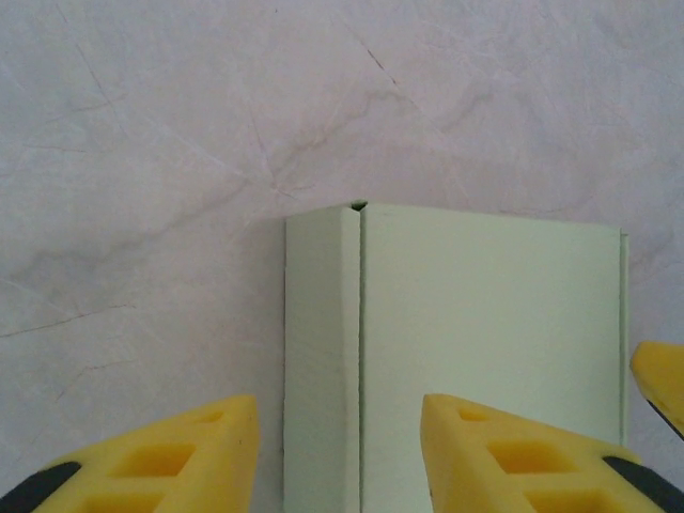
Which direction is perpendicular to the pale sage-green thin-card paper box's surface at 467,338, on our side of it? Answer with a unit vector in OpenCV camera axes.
x=0.52, y=0.00, z=-0.86
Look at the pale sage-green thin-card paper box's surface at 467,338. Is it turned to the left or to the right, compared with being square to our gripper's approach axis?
To the right.
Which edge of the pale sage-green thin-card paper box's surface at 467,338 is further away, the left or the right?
The right edge.
